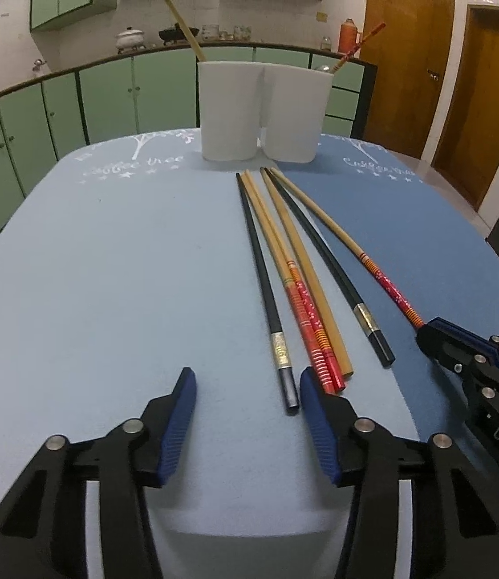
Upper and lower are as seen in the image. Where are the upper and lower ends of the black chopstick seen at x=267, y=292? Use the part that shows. x=237, y=173 and x=294, y=413
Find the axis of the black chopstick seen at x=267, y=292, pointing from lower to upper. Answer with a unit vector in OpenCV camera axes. (-0.14, -0.73, 0.66)
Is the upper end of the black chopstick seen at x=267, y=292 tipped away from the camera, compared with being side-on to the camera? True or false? true
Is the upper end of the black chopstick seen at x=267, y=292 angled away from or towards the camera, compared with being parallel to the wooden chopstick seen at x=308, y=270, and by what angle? 1° away
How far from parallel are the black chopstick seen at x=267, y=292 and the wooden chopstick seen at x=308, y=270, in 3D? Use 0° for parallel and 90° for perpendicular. 1°
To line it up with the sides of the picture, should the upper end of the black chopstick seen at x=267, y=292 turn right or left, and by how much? turn it 13° right
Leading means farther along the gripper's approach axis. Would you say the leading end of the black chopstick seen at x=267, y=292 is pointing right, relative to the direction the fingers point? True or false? false
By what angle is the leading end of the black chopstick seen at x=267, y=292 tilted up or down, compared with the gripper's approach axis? 35° up
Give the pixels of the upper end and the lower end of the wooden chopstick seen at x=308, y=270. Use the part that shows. x=261, y=167 and x=348, y=376
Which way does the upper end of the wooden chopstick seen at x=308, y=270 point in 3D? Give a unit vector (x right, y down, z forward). (-0.15, -0.74, 0.65)
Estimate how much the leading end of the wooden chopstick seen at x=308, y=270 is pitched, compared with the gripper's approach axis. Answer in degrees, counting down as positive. -36
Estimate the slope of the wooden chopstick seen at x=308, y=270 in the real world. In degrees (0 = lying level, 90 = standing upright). 0°
